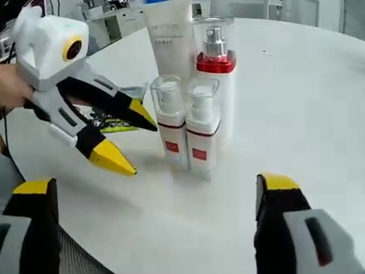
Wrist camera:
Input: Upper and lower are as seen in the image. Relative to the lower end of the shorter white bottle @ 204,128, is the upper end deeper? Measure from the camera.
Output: nope
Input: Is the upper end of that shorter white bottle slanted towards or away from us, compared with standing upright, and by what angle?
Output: away by 7 deg
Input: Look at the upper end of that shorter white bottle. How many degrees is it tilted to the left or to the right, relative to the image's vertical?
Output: right by 3 deg
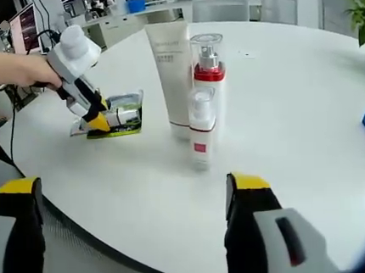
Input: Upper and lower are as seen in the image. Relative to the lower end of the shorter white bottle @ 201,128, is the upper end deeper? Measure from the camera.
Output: nope
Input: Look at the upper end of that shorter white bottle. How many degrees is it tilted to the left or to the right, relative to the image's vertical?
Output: 0 deg
